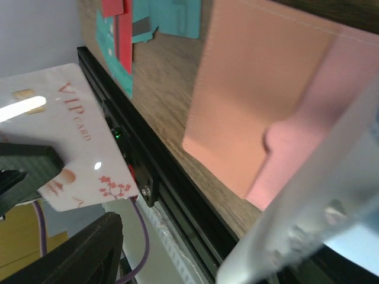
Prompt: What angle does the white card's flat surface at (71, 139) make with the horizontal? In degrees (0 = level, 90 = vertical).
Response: 65 degrees.

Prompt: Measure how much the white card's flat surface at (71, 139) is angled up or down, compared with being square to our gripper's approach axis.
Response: 13 degrees down.

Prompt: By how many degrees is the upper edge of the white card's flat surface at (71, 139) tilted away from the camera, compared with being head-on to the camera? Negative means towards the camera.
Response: -38

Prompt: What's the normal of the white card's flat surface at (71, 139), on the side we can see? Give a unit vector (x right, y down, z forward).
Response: (0.15, 0.61, -0.78)

